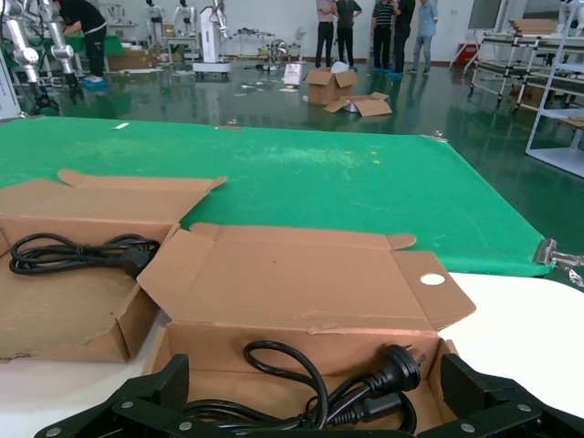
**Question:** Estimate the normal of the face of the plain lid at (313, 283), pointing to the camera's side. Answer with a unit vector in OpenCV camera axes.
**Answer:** (0.04, -0.92, -0.38)

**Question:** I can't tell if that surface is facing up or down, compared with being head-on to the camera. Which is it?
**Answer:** up

